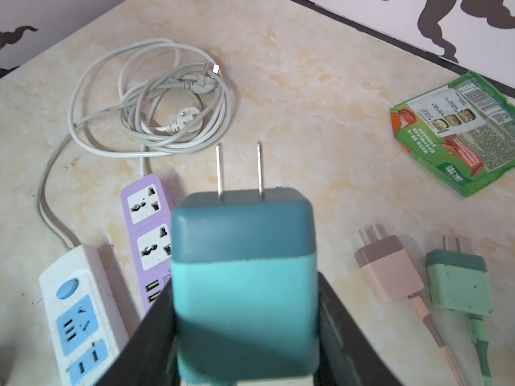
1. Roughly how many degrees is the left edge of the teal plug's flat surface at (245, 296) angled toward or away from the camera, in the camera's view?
0°.
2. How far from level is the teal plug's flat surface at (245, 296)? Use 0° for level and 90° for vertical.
33°.
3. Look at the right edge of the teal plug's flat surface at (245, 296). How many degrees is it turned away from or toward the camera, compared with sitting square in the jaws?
0°.
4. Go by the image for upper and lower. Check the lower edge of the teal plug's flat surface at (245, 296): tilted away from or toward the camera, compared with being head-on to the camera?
Away from the camera.
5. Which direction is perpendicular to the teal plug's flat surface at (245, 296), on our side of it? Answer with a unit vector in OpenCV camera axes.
x=0.05, y=0.18, z=-0.98
